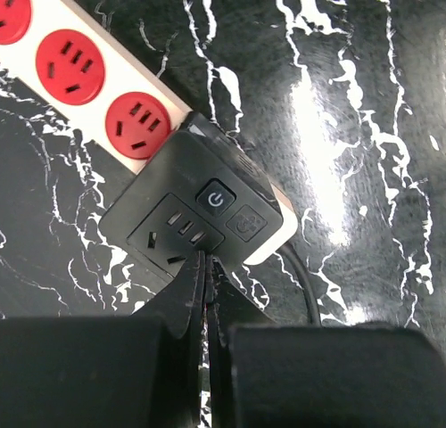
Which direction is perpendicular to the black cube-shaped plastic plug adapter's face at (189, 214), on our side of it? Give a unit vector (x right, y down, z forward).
(0.05, 0.35, -0.94)
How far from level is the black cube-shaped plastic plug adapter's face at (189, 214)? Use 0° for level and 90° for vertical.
3°
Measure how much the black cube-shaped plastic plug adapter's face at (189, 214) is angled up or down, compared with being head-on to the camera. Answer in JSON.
{"direction": "down", "degrees": 21}
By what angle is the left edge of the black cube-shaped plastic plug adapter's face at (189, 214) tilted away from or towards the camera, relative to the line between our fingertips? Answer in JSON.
{"direction": "towards", "degrees": 1}
